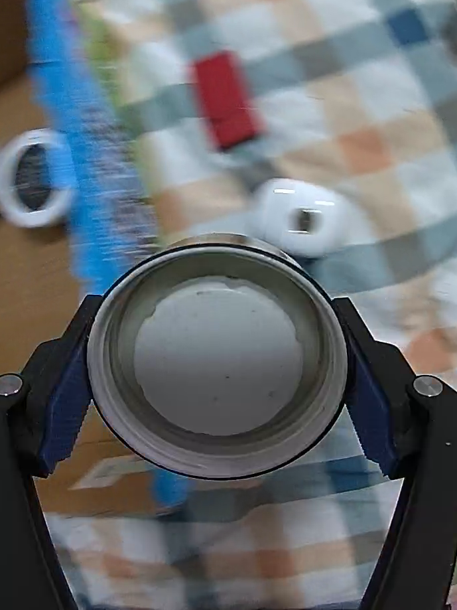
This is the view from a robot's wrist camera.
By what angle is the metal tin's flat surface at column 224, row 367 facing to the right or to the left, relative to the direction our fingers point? 4° to the left
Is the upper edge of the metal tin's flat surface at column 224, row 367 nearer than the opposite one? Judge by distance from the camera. Yes
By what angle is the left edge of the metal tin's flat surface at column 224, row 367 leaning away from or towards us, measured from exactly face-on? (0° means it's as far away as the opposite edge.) 2° away from us
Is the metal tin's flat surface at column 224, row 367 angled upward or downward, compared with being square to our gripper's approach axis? Upward
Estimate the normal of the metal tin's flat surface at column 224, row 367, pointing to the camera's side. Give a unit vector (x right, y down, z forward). x=-0.03, y=0.15, z=-0.99
